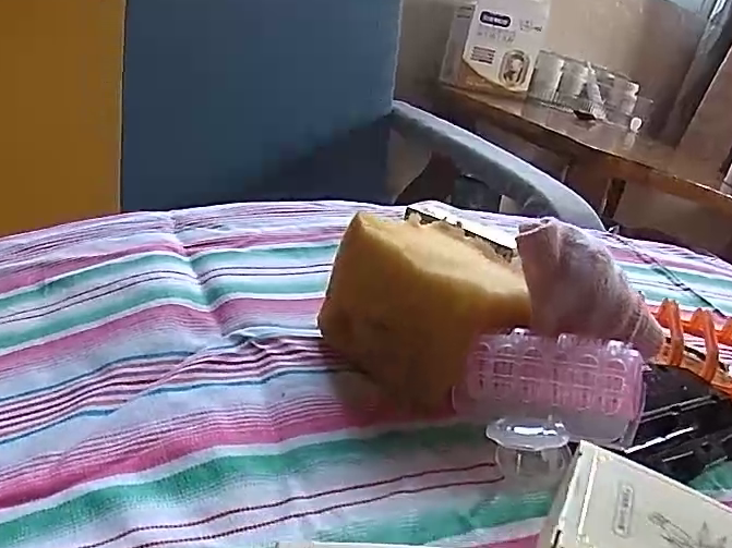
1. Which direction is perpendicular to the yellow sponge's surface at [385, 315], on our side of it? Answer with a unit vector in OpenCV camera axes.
[-0.69, 0.13, -0.71]
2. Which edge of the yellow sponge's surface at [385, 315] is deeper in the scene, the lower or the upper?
lower
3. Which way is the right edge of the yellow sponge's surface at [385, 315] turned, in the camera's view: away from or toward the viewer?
toward
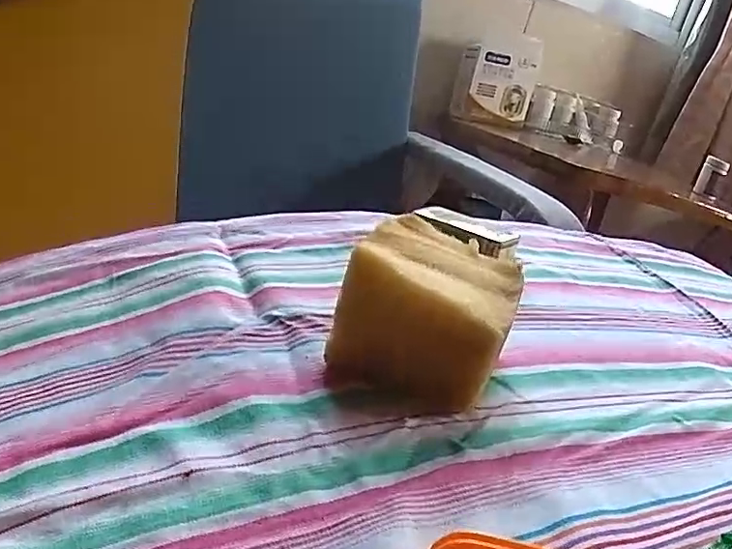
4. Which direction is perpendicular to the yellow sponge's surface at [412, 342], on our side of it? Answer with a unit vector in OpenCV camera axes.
[-0.44, 0.17, -0.88]
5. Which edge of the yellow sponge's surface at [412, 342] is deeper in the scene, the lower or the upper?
lower
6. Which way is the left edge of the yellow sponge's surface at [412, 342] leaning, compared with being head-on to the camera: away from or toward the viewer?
away
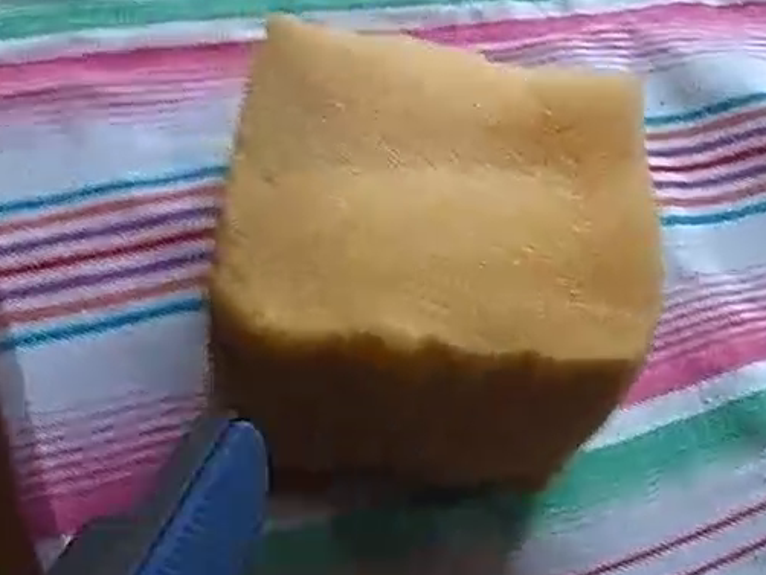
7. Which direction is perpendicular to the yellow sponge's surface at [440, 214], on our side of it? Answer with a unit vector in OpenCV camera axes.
[0.08, -0.44, -0.90]
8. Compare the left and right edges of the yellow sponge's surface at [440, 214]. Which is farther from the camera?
right
